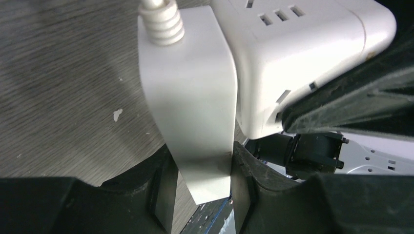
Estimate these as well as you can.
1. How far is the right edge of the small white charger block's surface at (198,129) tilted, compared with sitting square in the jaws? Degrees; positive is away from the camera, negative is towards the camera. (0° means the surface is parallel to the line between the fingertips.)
7
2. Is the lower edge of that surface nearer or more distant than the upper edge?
more distant
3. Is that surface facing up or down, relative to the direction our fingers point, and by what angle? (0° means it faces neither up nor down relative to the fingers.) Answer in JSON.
{"direction": "down", "degrees": 2}
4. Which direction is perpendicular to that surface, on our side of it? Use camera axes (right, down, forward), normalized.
[0.13, 0.78, -0.61]
